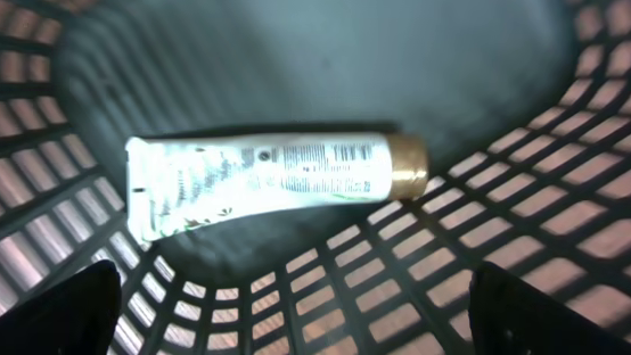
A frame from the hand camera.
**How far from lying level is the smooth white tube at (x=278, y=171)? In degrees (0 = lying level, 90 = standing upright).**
7°

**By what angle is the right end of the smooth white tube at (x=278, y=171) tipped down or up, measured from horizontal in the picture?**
8° up

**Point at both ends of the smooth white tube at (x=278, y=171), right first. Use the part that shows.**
(x=426, y=152) and (x=125, y=192)

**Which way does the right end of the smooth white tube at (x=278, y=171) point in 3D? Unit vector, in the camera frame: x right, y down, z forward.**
x=0.99, y=-0.13, z=0.01

